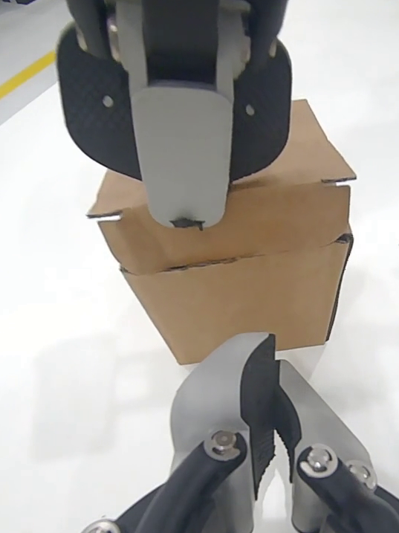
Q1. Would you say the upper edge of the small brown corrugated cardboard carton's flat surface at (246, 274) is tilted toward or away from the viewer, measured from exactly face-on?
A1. toward

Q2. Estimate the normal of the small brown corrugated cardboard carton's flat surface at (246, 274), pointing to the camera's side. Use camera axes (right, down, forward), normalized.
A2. [0.01, 0.61, -0.79]

